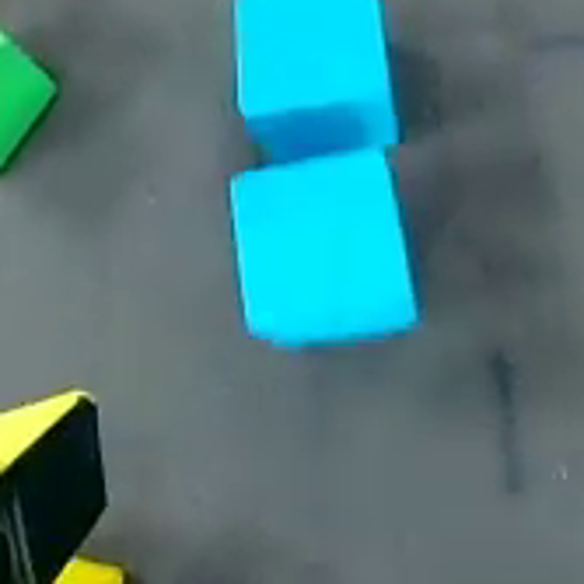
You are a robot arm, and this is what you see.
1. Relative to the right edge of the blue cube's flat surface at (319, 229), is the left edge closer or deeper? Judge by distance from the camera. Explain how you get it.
Normal (right, down, forward): x=-0.21, y=-0.18, z=-0.96
Result: Deeper
